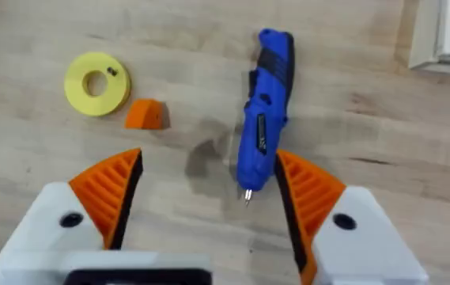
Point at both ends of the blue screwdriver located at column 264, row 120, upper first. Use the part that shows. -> column 283, row 30 and column 245, row 205
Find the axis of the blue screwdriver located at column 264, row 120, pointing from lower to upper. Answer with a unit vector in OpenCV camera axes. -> (0.21, -0.98, 0.05)
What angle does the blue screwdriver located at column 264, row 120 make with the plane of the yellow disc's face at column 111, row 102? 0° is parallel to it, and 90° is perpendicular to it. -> 3°.
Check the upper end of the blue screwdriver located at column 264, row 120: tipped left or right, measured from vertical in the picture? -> Right.
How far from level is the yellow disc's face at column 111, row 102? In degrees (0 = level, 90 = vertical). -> 1°.
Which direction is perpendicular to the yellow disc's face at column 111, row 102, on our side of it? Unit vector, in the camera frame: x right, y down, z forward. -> (-0.03, 0.00, -1.00)
